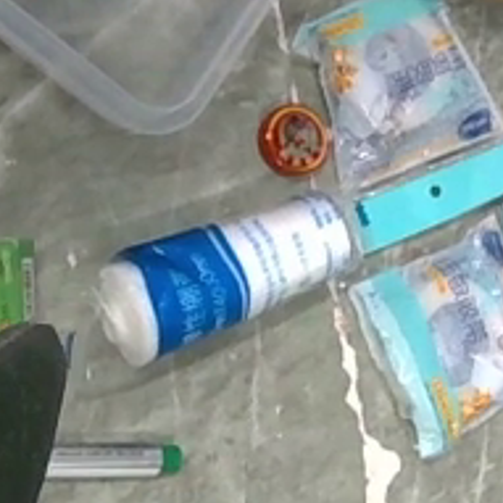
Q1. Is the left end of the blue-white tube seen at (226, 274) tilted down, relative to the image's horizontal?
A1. Yes

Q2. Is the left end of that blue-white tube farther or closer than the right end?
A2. Closer

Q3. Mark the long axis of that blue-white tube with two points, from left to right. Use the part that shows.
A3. (101, 321) and (347, 228)

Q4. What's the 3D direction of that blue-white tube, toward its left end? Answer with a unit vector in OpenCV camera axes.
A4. x=-0.84, y=0.31, z=-0.44

